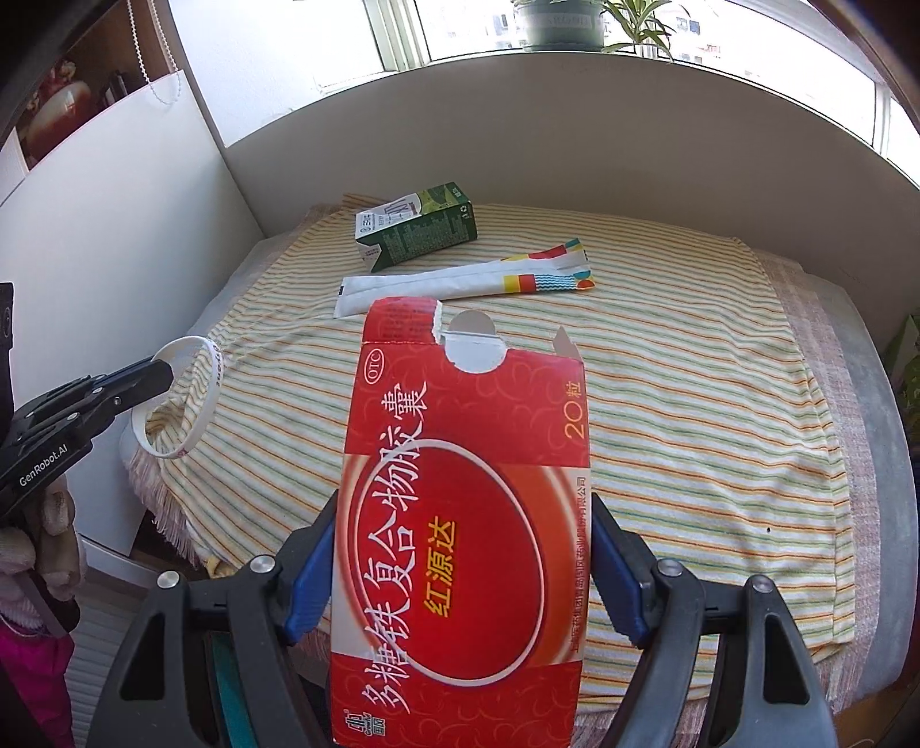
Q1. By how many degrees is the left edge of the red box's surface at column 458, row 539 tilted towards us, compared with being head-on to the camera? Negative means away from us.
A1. -1

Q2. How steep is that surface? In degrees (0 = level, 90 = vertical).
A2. 18 deg.

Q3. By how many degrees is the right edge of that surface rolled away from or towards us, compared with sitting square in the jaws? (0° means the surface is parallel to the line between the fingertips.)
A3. 0 deg.

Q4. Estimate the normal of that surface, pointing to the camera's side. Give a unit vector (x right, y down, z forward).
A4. [-0.01, -0.39, -0.92]

